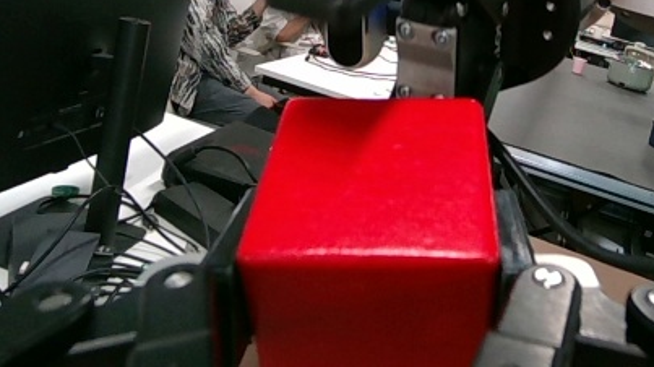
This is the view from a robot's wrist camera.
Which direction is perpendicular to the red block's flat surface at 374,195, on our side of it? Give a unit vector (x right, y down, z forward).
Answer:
(-0.03, -0.69, -0.73)
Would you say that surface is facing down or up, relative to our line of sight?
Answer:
up
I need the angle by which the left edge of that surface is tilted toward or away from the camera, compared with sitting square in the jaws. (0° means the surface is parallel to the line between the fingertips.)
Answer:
toward by 4°
